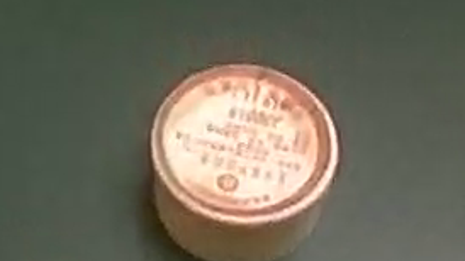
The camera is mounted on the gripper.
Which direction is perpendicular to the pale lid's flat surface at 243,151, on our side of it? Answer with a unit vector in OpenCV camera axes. [0.06, -0.54, -0.84]
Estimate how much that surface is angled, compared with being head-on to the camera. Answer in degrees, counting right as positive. 5
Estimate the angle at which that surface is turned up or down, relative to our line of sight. up by 32°
